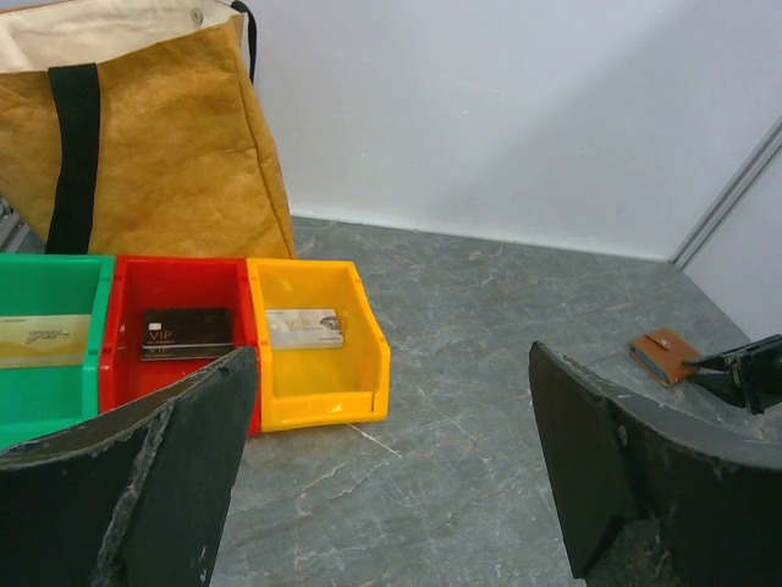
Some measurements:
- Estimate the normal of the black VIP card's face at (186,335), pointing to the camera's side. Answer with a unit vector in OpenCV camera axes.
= (0.27, -0.67, -0.69)
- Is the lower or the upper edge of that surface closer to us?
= lower
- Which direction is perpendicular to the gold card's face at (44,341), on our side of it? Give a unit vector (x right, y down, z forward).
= (0.27, -0.69, -0.67)
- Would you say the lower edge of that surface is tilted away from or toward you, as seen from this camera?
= toward
